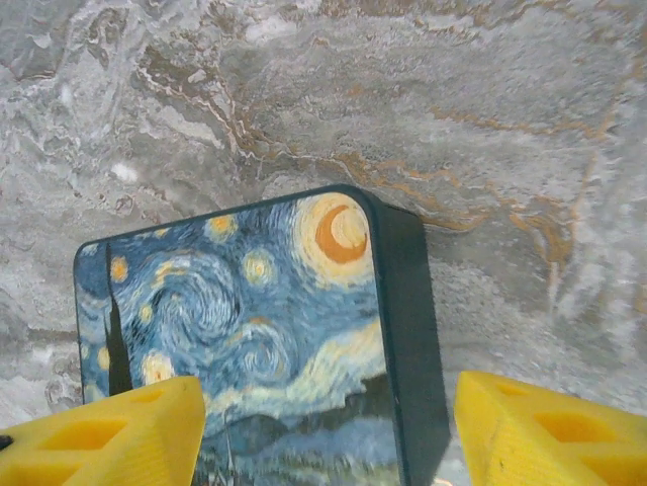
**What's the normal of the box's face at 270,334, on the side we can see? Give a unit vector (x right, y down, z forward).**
[-0.47, 0.00, -0.88]

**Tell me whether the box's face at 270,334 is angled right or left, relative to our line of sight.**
Left.

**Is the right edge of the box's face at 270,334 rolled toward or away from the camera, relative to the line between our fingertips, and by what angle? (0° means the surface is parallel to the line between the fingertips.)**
Toward by 27°.

